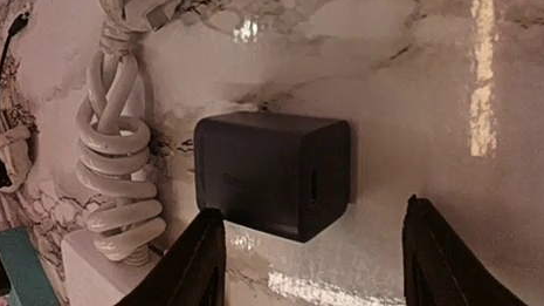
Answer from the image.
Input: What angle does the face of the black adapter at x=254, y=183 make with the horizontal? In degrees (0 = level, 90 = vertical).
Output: 3°.
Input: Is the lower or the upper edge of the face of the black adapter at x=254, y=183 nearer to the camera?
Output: The upper edge.
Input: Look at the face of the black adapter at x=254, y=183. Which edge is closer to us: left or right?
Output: The right edge.
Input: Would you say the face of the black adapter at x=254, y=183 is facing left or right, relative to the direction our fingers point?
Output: Left.
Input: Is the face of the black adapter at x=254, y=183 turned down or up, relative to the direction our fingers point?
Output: Up.
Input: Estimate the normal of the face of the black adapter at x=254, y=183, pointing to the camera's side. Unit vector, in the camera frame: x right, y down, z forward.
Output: (-0.54, 0.21, -0.82)
